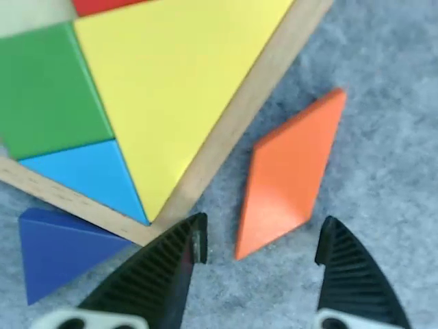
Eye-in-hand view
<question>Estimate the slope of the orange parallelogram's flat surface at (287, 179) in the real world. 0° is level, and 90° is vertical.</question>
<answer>4°.</answer>
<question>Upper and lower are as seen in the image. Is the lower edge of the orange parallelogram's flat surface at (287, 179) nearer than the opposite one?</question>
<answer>No.</answer>
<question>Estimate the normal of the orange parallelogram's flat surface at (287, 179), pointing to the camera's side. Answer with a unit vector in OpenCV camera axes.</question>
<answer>x=0.02, y=0.42, z=-0.91</answer>
